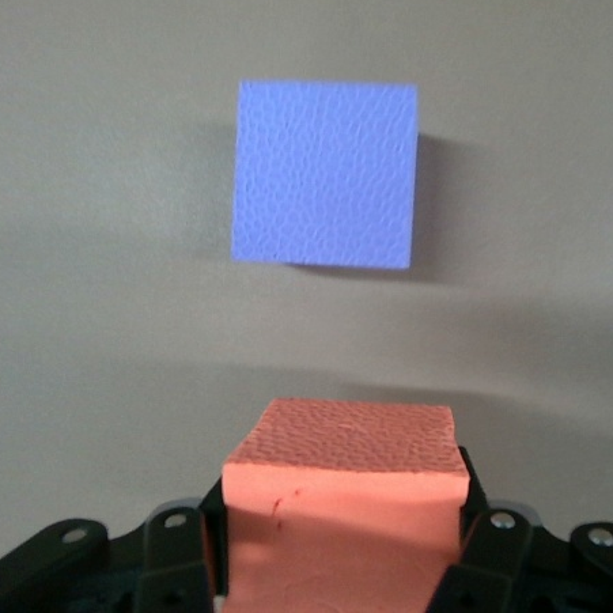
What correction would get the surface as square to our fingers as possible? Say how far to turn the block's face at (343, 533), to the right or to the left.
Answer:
0°
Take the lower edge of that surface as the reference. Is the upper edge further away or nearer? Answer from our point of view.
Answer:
nearer
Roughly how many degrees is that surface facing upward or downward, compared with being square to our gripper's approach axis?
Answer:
5° downward
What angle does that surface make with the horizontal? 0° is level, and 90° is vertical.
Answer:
7°
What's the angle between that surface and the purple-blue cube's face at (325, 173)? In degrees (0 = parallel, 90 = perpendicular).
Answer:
7°
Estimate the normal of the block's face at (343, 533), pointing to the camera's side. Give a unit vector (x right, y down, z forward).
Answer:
x=-0.14, y=0.19, z=-0.97
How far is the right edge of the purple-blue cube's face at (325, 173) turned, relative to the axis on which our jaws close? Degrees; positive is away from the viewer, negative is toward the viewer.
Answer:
-3
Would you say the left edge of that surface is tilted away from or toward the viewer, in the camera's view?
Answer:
away from the viewer
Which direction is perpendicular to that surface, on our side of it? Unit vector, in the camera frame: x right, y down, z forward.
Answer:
x=-0.20, y=0.08, z=-0.98
